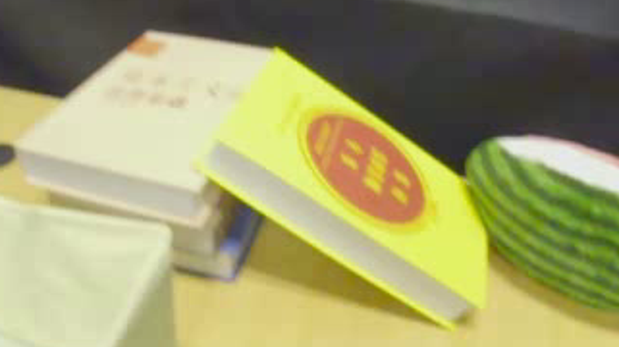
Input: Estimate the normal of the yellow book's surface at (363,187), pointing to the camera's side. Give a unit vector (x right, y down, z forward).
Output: (0.55, -0.59, -0.59)
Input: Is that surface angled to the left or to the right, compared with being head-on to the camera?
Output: Right.
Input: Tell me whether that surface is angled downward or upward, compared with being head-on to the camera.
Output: Up.
